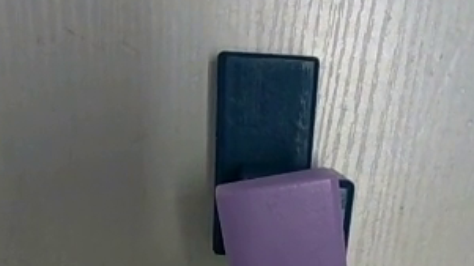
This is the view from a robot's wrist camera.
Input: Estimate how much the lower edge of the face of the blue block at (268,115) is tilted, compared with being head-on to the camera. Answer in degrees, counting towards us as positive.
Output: -1
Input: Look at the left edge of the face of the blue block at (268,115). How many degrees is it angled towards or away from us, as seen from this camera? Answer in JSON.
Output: {"direction": "towards", "degrees": 4}
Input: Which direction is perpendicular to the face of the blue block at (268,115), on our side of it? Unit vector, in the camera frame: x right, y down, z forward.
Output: x=0.03, y=0.05, z=-1.00
